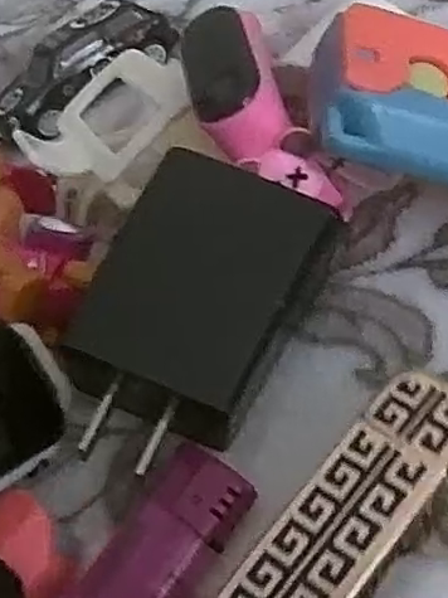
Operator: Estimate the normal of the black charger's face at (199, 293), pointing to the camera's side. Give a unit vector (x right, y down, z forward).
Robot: [-0.01, -0.42, -0.91]
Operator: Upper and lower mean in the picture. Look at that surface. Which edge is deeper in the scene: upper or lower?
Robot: Upper.
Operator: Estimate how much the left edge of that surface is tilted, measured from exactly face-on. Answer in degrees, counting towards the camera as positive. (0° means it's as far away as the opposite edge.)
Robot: -2
